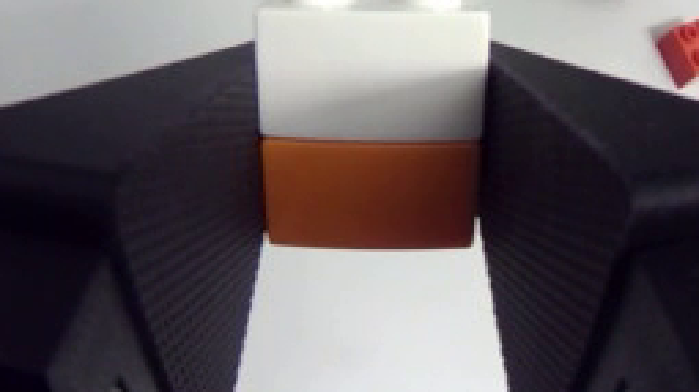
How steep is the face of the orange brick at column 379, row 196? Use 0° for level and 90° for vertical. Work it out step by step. Normal (right, down, forward): x=-0.05, y=0.55, z=-0.83
Up: x=0.15, y=-0.21, z=-0.97
Result: 47 degrees
